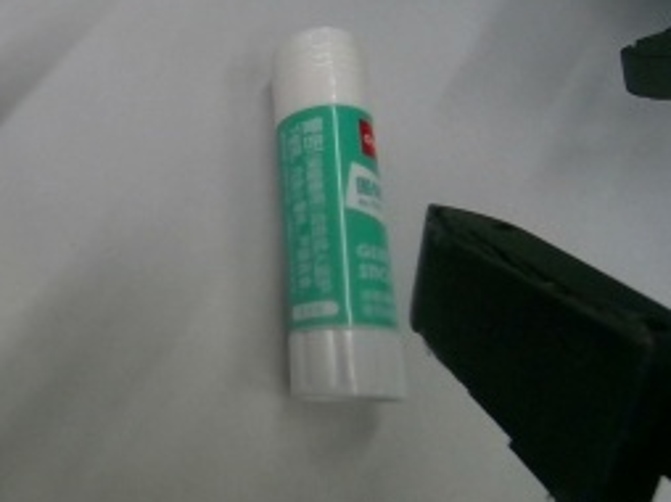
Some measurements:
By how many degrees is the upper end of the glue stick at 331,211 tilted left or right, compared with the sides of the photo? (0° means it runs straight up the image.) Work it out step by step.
Ends: upper 308,29; lower 353,400
Result: Left by 7°.

